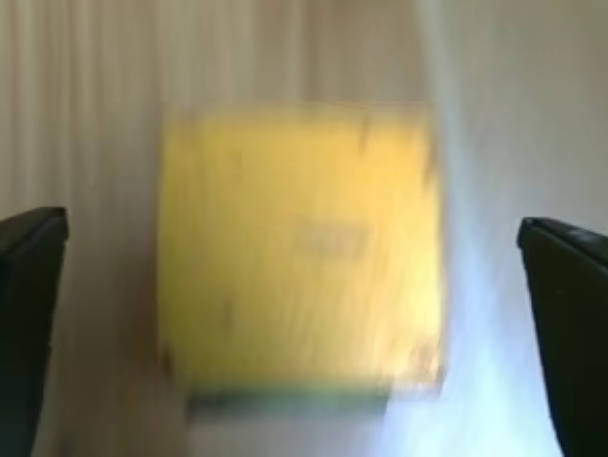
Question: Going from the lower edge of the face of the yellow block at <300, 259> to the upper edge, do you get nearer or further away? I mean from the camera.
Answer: further away

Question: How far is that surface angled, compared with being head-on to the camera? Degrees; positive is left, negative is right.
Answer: 1

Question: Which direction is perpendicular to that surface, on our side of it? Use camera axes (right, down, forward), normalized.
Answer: [-0.02, -0.19, -0.98]

